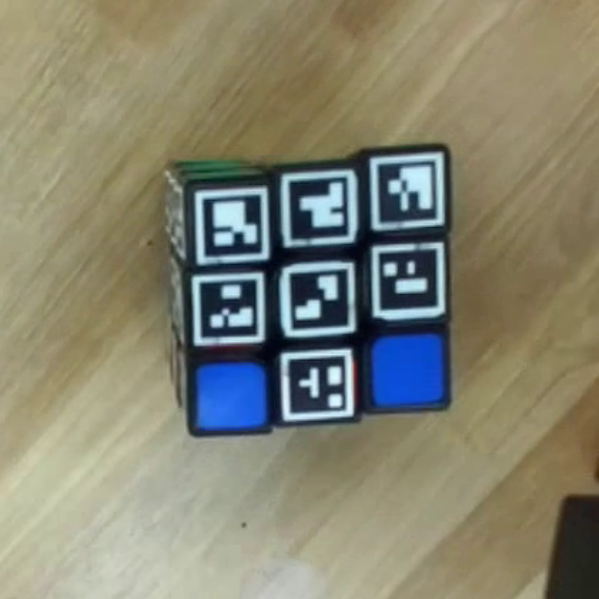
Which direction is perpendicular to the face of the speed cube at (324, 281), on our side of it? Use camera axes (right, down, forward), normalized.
x=0.19, y=0.09, z=-0.98
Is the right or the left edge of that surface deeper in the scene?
right
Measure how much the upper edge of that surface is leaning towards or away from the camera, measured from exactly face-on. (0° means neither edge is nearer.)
towards by 4°
